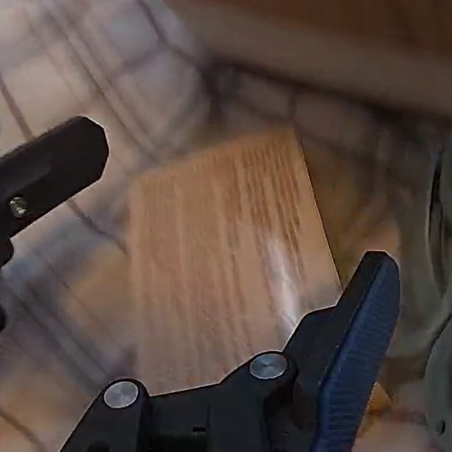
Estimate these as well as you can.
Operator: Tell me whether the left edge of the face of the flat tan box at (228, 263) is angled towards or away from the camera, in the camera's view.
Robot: away from the camera
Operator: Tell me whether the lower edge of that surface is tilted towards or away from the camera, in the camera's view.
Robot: towards the camera
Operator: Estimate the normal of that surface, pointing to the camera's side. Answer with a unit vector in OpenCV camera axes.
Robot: (-0.46, -0.53, -0.71)
